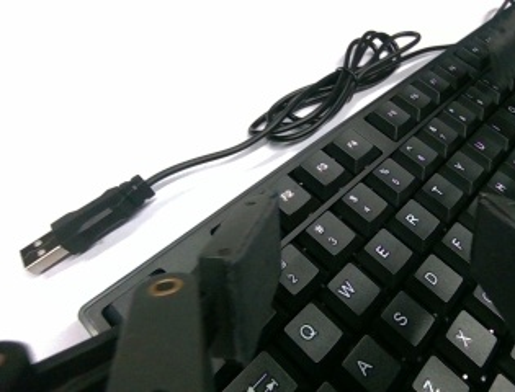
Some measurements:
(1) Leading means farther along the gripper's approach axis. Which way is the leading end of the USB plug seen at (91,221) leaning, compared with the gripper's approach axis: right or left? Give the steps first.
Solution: Ends: right (148,184); left (23,266)
Axis, left to right (right, down, forward): [0.75, -0.61, 0.25]
Fingers: [0.23, -0.30, 0.92]
Result: right
